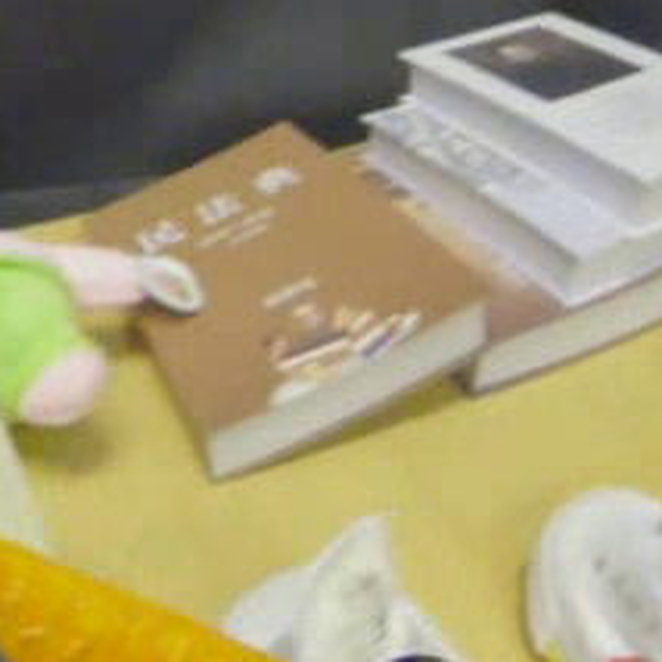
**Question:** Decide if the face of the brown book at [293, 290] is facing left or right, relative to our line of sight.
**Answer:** Left

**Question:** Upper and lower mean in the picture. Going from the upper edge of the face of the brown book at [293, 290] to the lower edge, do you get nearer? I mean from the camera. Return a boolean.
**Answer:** True

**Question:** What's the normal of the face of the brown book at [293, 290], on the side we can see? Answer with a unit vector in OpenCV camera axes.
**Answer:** (-0.16, -0.76, -0.63)

